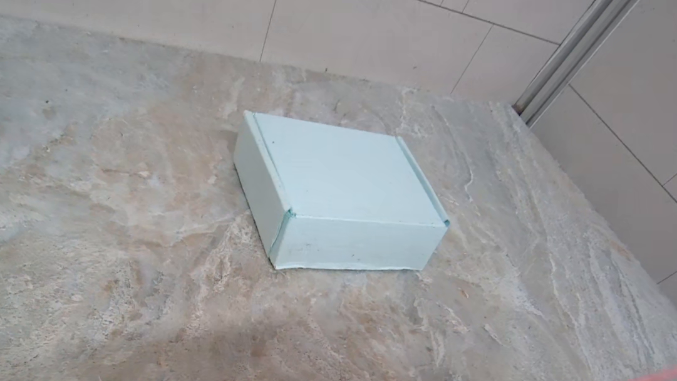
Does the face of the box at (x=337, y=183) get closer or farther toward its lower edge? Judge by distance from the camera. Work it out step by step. Normal (right, down, forward): (0.44, -0.74, -0.50)
Result: Closer
